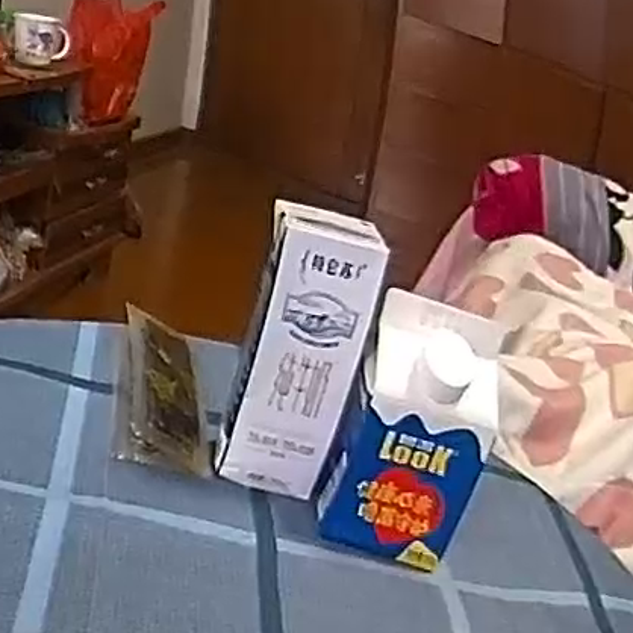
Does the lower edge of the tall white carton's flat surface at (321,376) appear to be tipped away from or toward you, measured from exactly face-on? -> Away.
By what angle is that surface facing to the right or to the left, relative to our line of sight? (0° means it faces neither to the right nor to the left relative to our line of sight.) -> 9 deg right.
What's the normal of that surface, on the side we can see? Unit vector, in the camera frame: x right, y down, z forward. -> x=0.14, y=0.39, z=-0.91
